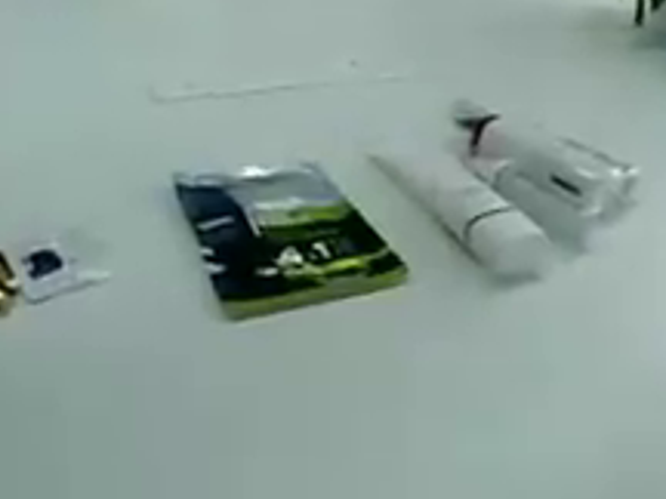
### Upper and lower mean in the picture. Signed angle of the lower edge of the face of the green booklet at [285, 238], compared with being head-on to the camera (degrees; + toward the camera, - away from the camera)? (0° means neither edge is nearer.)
55

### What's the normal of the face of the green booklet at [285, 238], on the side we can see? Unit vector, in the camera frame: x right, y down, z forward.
(0.09, -0.80, -0.59)

